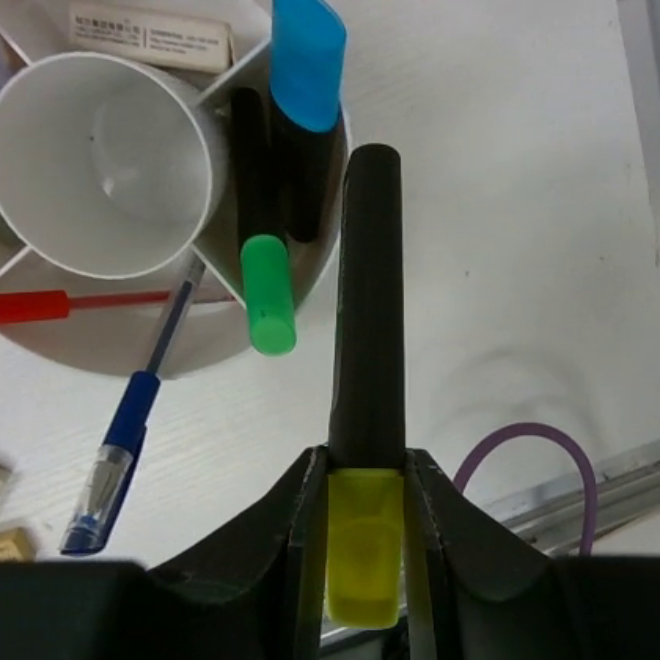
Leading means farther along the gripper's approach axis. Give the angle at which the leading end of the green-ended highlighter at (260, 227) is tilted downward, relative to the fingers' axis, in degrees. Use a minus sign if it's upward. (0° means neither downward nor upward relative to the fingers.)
-16
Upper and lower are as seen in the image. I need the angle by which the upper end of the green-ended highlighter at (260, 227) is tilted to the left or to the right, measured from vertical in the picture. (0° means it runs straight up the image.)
left by 6°
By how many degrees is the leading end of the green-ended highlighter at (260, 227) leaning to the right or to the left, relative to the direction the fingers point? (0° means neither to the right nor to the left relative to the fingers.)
left by 10°
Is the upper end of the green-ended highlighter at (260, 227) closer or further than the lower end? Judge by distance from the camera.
further
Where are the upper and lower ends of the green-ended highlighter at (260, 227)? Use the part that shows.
(245, 88) and (274, 355)
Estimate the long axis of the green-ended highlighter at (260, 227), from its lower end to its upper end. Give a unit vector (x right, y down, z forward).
x=-0.13, y=-0.86, z=0.49
